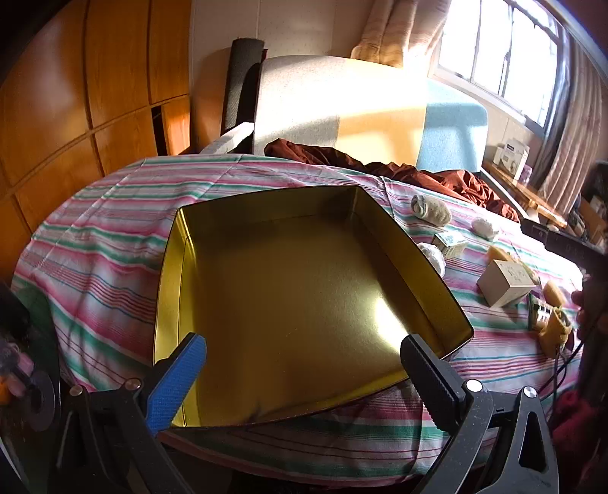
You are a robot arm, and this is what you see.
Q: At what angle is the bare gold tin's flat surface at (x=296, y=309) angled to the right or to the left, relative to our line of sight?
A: 3° right
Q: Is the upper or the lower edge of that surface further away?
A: upper
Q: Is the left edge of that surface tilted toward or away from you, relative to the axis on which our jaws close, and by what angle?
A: 3° toward
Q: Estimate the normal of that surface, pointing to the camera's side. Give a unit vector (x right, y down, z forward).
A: (0.06, -0.74, -0.67)
